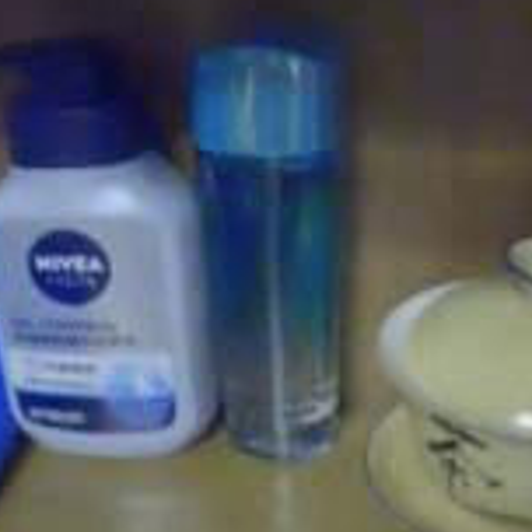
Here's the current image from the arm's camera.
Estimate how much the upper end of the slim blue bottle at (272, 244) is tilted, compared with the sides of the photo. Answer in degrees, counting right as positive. -4
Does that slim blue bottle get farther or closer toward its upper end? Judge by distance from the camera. closer
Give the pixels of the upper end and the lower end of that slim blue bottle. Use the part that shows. (258, 30) and (289, 460)
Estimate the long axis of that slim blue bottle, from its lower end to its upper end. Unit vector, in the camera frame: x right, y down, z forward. x=-0.07, y=-0.89, z=-0.46
